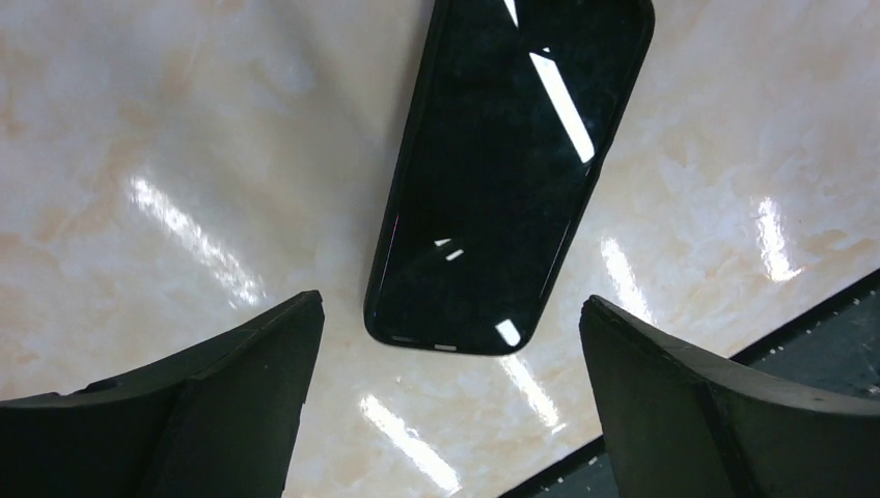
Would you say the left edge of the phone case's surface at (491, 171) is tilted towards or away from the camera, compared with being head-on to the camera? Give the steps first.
Normal (right, down, forward): (0.19, 0.42, -0.89)
Result: towards
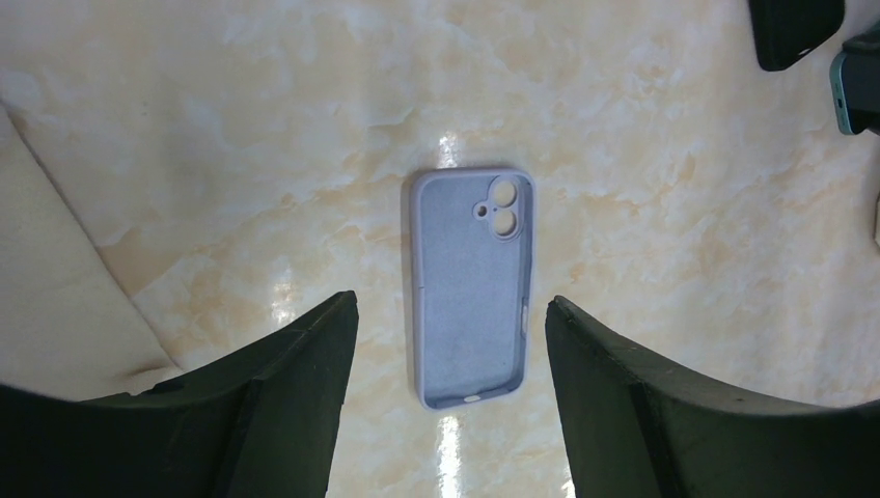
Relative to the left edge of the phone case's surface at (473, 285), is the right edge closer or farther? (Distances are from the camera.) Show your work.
Normal (right, down, forward): (0.34, 0.26, -0.90)
Result: farther
